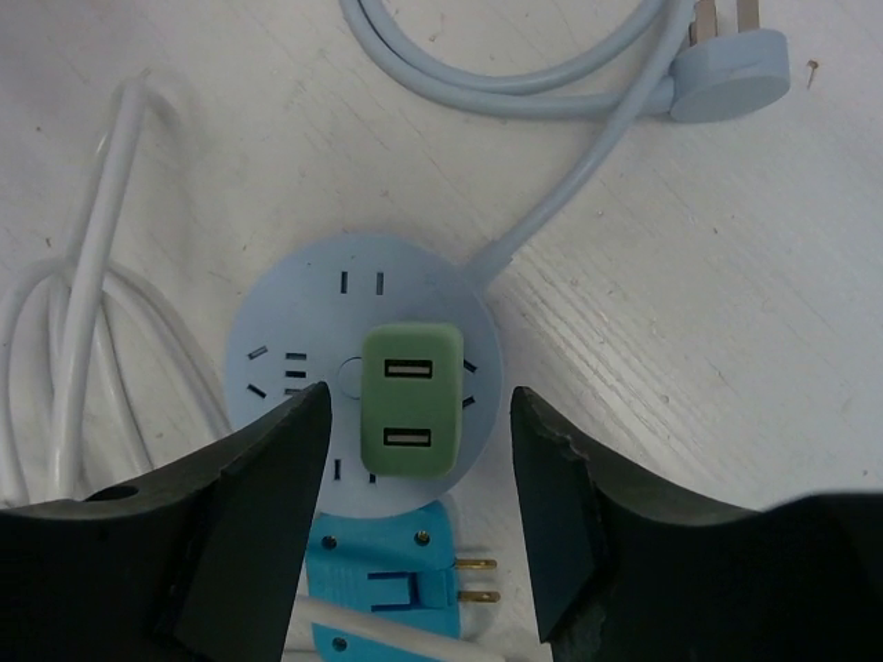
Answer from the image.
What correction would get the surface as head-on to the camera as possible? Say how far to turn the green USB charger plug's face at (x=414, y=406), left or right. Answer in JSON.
{"turn": "right", "degrees": 7}
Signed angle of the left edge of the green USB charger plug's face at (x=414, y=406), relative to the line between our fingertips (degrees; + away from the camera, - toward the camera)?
4
